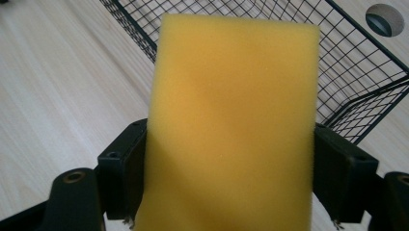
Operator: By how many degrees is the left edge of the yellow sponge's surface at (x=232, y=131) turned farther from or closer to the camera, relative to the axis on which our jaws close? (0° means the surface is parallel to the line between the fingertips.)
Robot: 2° farther.
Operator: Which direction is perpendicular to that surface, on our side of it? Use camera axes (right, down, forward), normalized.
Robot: [-0.03, -0.05, -1.00]
